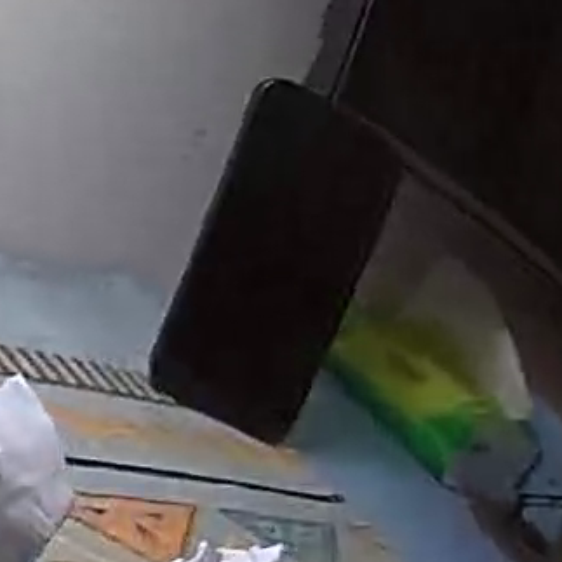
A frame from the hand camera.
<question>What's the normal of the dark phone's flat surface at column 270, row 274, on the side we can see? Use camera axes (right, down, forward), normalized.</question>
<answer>x=0.34, y=0.21, z=-0.92</answer>
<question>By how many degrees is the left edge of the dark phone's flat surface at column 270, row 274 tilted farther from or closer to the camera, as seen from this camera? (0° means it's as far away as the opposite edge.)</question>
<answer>Closer by 20°</answer>
